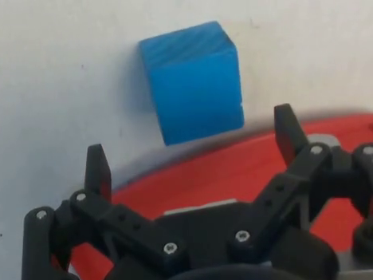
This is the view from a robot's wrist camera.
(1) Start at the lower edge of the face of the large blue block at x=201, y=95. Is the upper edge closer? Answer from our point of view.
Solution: yes
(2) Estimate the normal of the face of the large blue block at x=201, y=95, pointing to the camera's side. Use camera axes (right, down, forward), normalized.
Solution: x=0.13, y=0.48, z=-0.87
